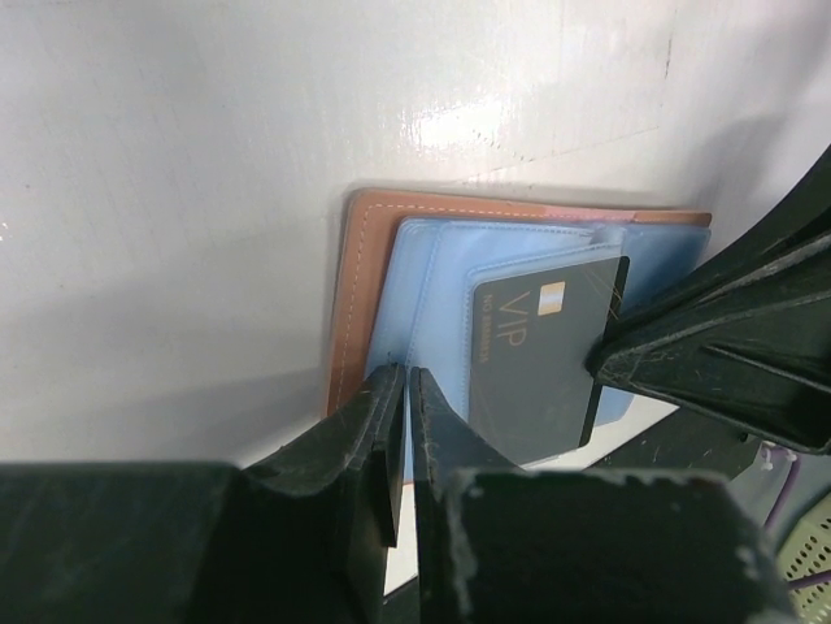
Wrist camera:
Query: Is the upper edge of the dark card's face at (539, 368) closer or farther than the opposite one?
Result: closer
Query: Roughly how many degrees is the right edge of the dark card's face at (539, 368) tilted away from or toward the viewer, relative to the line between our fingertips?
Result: 25 degrees away
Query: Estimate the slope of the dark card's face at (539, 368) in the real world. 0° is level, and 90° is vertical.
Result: 7 degrees
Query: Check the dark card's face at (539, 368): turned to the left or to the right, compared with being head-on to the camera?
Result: right
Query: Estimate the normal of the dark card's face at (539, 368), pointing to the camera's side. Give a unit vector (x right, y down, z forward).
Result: x=0.41, y=0.42, z=-0.81
